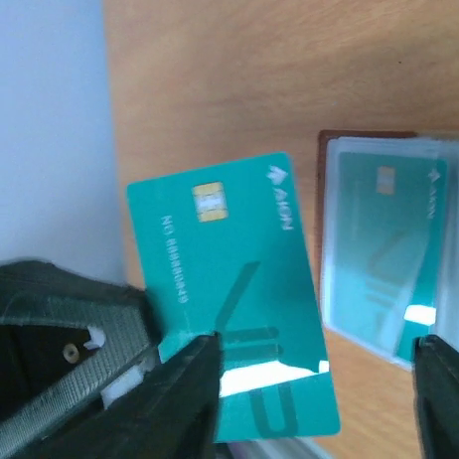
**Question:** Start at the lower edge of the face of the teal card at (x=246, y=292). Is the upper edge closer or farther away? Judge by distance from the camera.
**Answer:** closer

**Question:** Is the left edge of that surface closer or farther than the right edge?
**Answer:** farther

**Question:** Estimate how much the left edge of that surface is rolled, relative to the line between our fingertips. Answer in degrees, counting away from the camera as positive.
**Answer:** 8

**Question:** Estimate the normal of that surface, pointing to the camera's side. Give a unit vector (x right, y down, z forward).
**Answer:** [-0.35, 0.12, -0.93]

